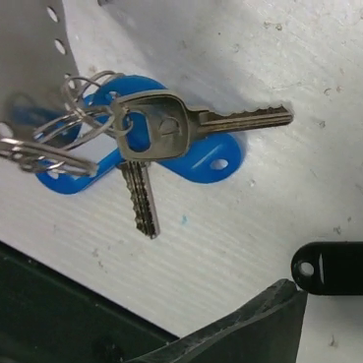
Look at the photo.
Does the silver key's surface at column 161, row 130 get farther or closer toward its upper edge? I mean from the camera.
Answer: closer
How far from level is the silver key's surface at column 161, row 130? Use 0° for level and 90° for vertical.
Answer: 42°
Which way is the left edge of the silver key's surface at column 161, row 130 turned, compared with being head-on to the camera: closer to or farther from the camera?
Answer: closer
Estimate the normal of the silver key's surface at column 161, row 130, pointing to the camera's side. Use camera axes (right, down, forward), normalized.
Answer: (0.23, 0.57, -0.79)
